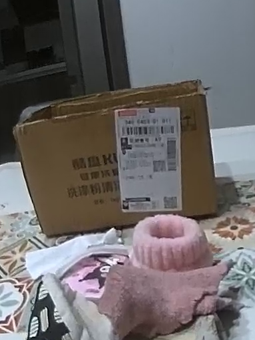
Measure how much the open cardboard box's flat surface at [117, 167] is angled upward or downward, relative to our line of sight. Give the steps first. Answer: Normal (right, down, forward): x=-0.13, y=0.34, z=-0.93
Result: down by 20°
